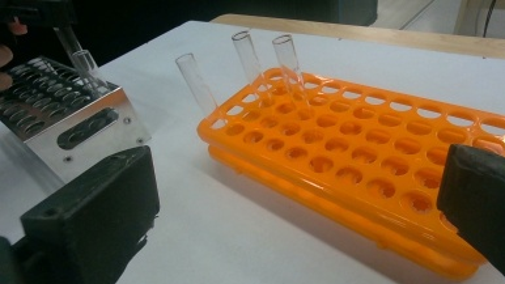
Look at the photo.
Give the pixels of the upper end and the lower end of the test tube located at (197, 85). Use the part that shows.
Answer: (182, 55) and (212, 113)
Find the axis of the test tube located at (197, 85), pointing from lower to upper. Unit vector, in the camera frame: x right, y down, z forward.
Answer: x=-0.30, y=-0.70, z=-0.64
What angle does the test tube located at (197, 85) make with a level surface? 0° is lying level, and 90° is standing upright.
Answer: 85°
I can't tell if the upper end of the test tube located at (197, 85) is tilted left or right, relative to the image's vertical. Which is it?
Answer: left
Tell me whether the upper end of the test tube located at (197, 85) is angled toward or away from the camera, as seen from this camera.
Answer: toward
